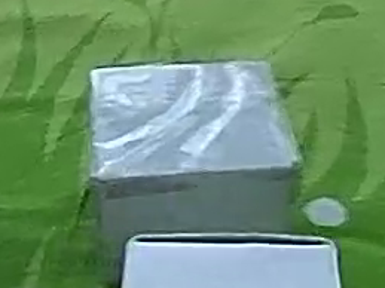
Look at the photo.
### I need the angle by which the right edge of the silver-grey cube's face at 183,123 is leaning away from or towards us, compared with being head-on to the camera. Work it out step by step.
Normal (right, down, forward): [0.05, -0.73, -0.68]
Result: Away by 3°

